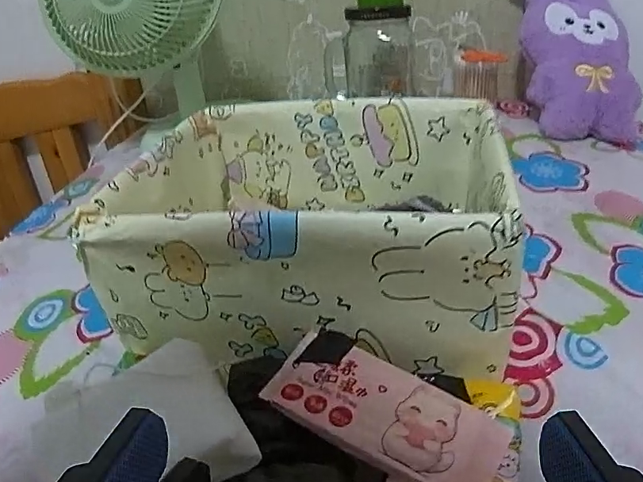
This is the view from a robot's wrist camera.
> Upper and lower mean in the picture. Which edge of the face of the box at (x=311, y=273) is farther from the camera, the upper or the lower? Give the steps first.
Normal (right, down, forward): [-0.19, 0.56, -0.81]
Result: Lower.
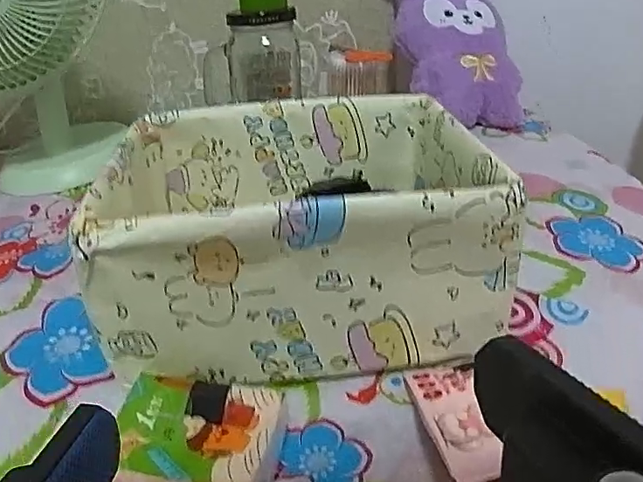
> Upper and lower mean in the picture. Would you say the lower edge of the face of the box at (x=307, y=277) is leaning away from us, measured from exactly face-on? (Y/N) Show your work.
Normal (right, down, forward): [0.14, 0.52, -0.84]
Result: Y
